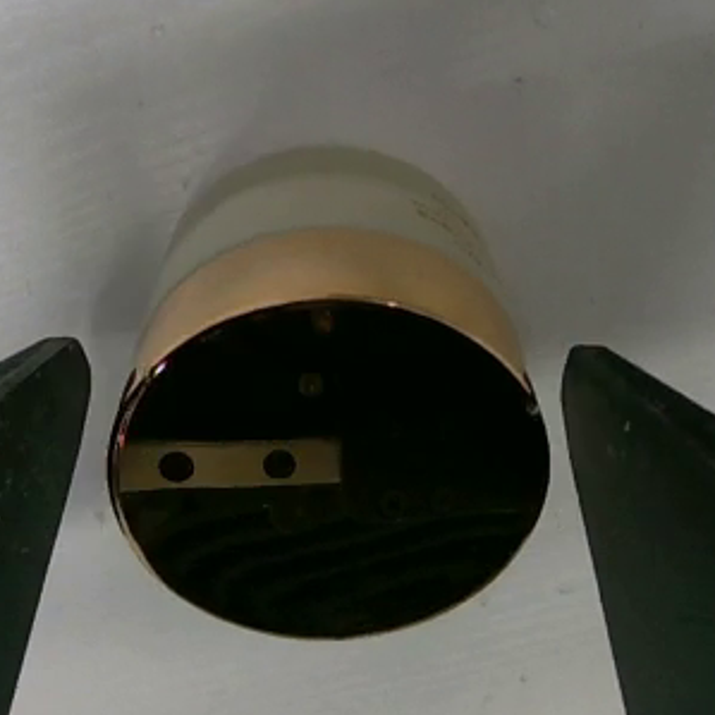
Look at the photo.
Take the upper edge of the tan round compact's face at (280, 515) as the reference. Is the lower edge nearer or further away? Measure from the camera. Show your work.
Normal (right, down, forward): x=0.05, y=0.39, z=-0.92
Result: further away
